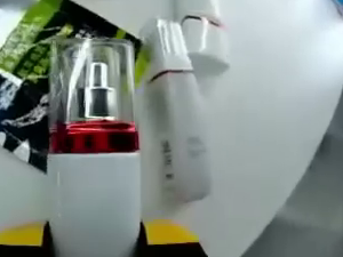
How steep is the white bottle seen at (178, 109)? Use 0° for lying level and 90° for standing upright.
1 deg.
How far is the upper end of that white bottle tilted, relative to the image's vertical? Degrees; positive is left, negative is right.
10
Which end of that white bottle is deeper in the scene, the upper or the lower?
Upper.
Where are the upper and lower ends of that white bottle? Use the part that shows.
(157, 19) and (189, 202)
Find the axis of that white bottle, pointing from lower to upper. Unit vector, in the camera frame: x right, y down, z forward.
(-0.16, -0.98, 0.13)
